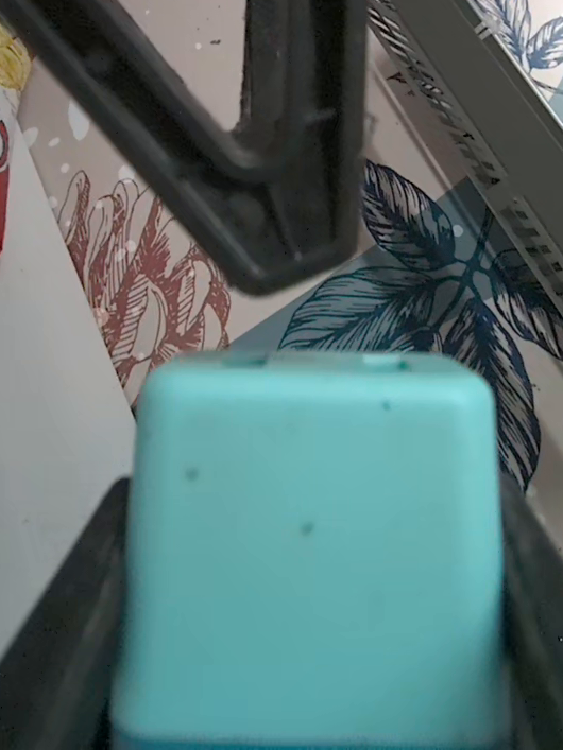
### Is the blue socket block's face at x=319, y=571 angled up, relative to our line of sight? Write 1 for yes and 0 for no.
0

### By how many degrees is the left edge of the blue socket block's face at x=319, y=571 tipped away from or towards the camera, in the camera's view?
towards by 3 degrees

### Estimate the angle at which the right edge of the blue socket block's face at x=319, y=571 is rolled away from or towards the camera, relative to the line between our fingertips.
away by 2 degrees

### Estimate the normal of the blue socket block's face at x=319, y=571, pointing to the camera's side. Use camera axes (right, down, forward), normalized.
[0.01, 0.07, -1.00]

